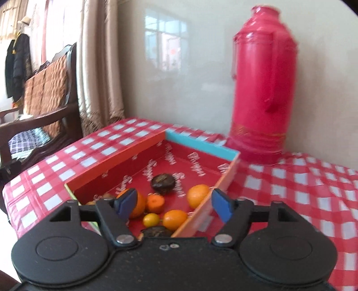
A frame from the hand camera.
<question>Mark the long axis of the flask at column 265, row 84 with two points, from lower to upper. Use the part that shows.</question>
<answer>column 253, row 164 and column 262, row 5</answer>
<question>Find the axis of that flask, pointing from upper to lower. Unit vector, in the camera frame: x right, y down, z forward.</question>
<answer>(0.03, 0.89, 0.45)</answer>
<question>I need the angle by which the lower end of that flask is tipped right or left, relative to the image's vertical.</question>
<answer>3 degrees left.</answer>
